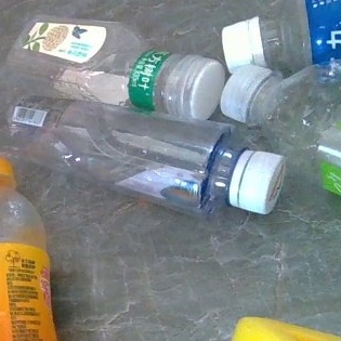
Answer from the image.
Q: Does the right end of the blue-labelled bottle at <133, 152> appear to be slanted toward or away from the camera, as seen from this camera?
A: Toward.
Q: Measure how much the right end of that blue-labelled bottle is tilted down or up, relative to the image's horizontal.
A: 15° down.
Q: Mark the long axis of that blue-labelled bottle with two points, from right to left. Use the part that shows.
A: <280, 190> and <6, 119>
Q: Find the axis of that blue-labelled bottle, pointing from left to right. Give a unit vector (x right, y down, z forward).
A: [0.91, 0.27, -0.32]
